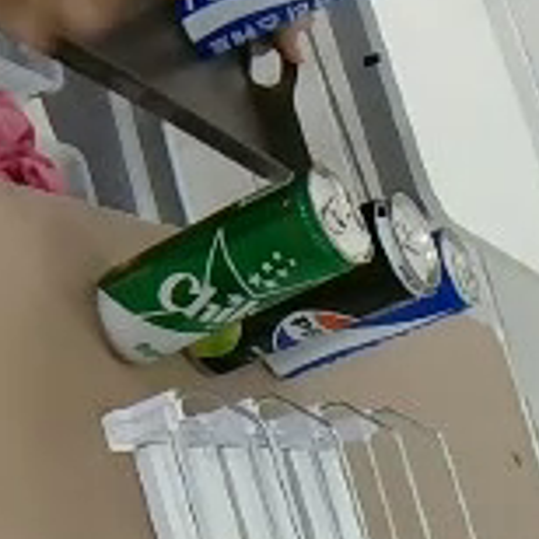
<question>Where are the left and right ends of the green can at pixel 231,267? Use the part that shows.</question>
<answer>103,330 and 360,208</answer>
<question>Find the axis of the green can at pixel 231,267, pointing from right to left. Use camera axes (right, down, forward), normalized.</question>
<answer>(-0.79, 0.36, 0.49)</answer>
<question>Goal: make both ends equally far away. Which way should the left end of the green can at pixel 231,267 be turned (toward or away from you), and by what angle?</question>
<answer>turn it toward me by 31°</answer>
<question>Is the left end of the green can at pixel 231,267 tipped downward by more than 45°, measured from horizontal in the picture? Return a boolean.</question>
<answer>false</answer>
